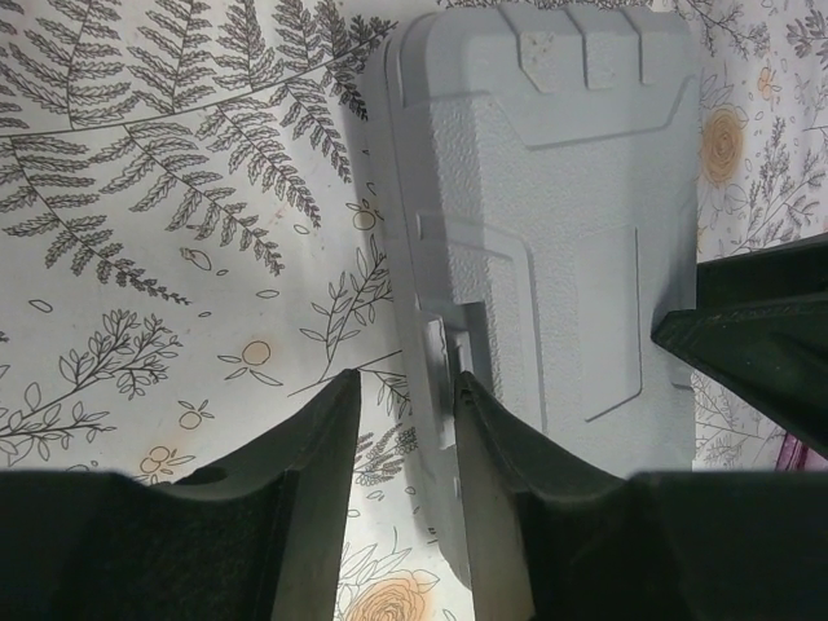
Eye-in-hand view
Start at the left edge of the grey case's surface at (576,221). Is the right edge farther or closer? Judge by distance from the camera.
Farther.
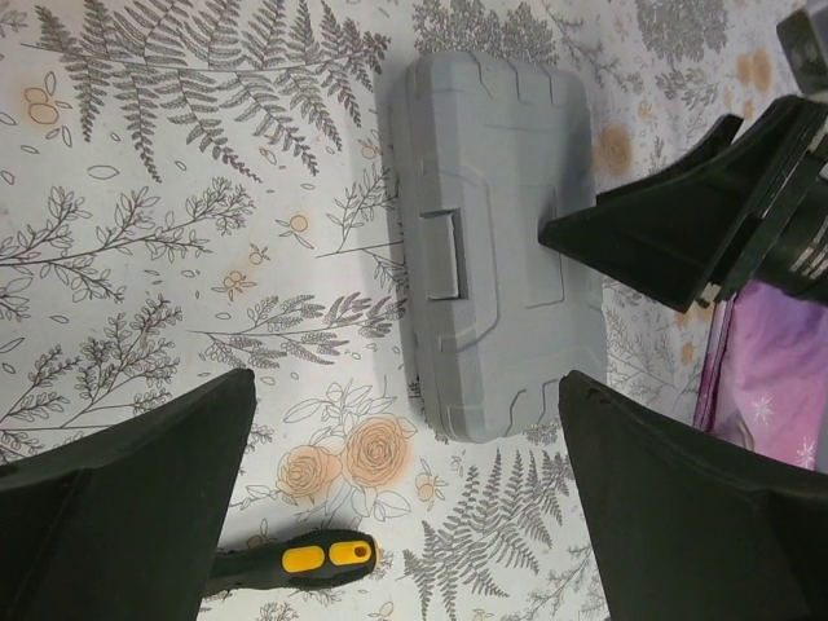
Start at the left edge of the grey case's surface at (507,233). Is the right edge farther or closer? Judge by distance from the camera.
Farther.
